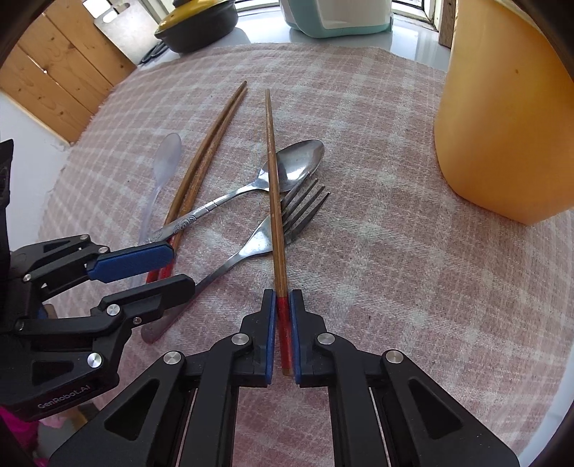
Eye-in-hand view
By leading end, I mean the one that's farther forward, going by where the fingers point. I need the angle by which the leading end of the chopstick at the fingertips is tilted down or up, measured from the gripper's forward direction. up by 58°
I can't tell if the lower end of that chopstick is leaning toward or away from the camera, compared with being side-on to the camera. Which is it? toward the camera
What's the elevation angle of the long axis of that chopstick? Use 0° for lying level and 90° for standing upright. 2°
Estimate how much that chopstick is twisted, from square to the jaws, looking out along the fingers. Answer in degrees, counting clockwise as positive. -5
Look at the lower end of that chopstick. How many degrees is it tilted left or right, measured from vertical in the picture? right by 4°
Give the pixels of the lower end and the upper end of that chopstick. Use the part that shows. (288,375) and (267,89)
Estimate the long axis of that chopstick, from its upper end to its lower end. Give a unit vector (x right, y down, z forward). x=0.08, y=0.94, z=-0.32
